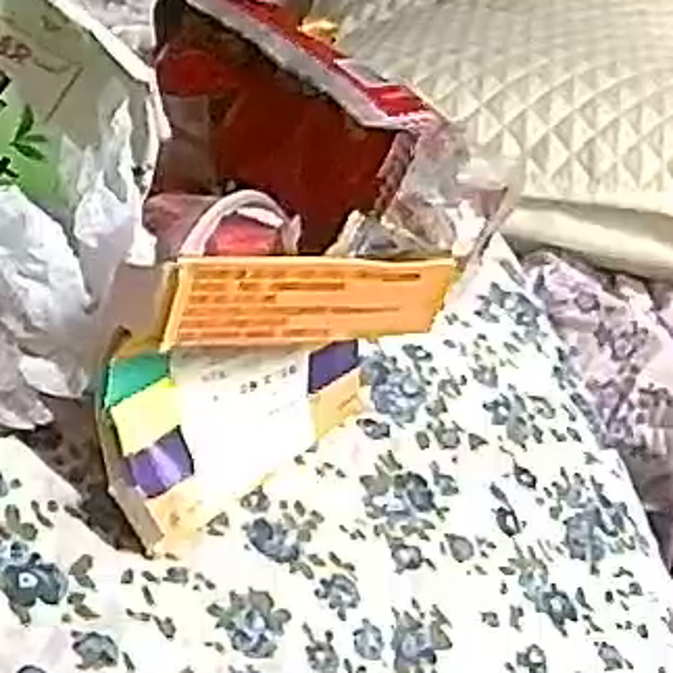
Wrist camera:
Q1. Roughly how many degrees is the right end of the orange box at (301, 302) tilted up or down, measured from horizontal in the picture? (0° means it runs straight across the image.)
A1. 3° up

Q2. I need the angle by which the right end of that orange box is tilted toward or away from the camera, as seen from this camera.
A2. 47° away

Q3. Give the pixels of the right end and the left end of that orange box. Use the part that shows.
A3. (467, 292) and (133, 312)

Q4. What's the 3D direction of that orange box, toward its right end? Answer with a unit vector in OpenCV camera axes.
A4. [0.68, -0.05, 0.73]

